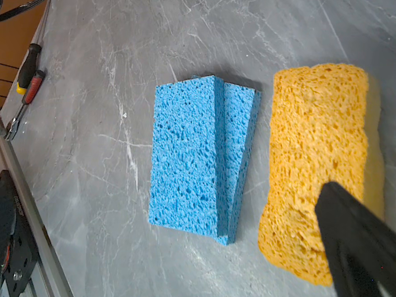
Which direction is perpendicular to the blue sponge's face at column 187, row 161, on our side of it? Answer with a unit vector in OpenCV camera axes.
[-0.59, -0.06, -0.80]

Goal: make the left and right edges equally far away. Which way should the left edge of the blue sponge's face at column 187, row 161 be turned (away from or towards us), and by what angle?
turn it 38 deg towards us

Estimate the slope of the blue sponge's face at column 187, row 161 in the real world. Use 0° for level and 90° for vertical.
1 deg

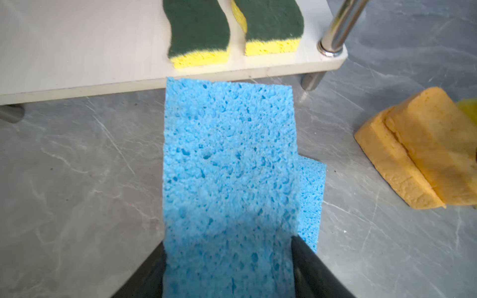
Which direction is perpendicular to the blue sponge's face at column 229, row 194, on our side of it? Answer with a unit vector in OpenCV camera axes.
[0.21, -0.21, -0.96]

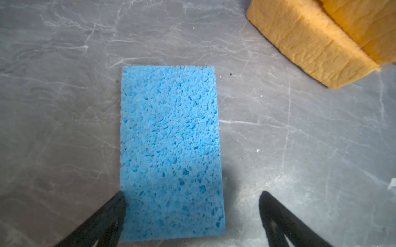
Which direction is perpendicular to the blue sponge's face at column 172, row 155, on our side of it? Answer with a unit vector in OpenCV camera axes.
[0.09, -0.13, -0.99]

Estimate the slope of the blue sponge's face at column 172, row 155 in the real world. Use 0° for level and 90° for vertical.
1 deg

